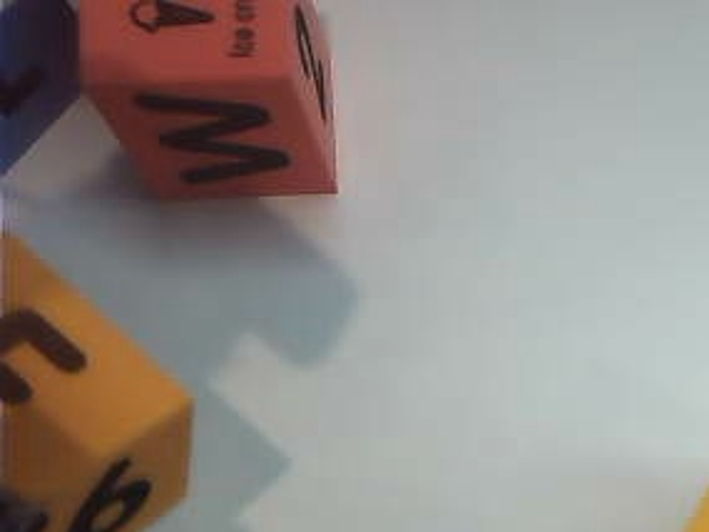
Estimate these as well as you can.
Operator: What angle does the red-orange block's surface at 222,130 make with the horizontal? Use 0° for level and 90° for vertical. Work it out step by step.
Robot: Normal (right, down, forward): [0.01, 0.85, -0.52]
Up: [-0.19, -0.51, -0.84]
Result: 90 degrees
